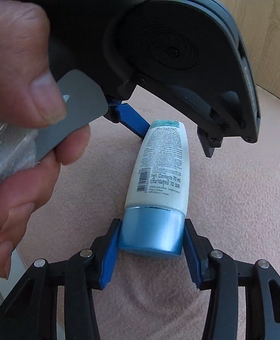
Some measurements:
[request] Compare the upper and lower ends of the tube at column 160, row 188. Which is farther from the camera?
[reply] upper
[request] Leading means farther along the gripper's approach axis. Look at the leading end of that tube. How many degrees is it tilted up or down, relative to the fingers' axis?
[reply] up by 41 degrees
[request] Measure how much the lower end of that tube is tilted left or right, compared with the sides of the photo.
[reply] left by 9 degrees
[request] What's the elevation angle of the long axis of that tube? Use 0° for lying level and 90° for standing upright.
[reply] 2 degrees
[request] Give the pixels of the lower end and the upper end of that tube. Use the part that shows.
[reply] column 149, row 256 and column 170, row 120
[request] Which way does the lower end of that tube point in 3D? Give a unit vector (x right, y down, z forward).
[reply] [-0.20, 0.78, -0.60]
